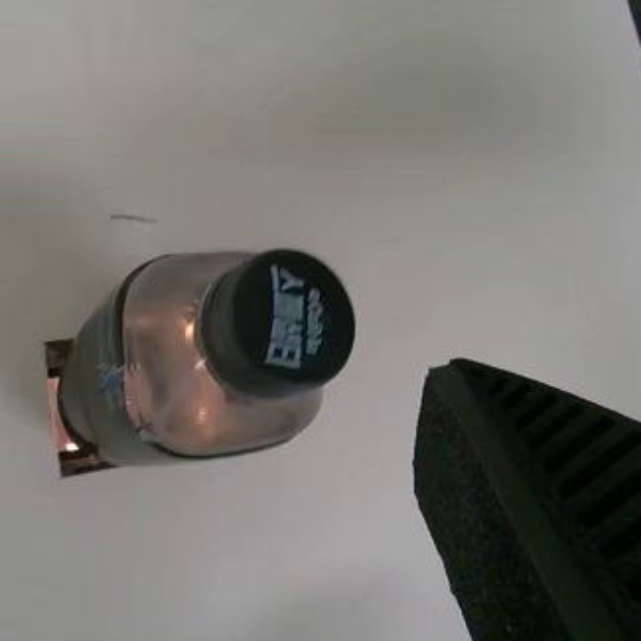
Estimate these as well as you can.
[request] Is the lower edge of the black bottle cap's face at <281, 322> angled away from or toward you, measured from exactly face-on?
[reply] toward
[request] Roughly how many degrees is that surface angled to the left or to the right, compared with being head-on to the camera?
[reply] 29 deg right
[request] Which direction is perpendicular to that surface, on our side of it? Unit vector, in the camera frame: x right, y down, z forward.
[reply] [0.51, -0.24, -0.83]
